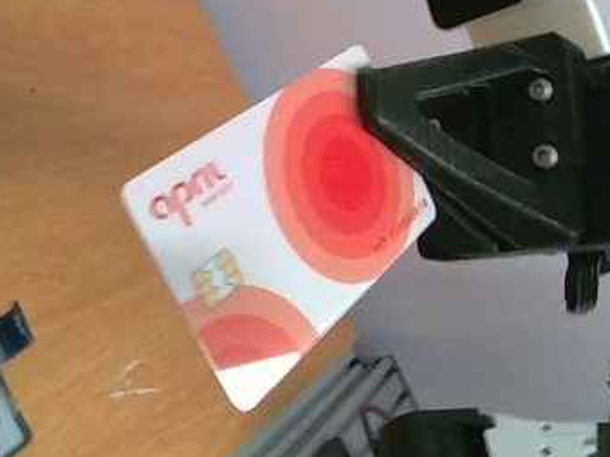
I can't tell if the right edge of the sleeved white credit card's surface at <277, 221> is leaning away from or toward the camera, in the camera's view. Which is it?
away
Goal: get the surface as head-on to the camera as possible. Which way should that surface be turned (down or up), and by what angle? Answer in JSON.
{"turn": "down", "degrees": 9}
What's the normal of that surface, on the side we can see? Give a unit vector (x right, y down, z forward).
x=0.66, y=-0.11, z=-0.74
